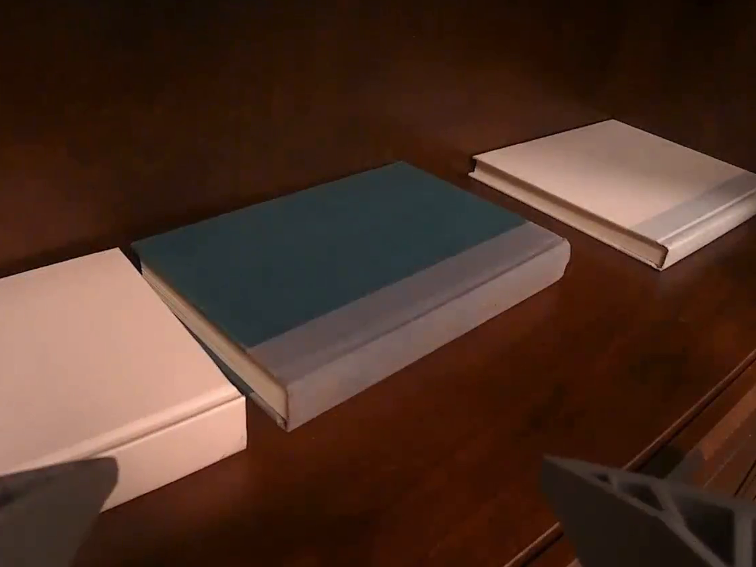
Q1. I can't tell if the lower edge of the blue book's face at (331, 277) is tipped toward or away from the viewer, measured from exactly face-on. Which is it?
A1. Toward.

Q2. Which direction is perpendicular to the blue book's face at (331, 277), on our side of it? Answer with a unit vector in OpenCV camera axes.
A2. x=0.10, y=-0.83, z=-0.55

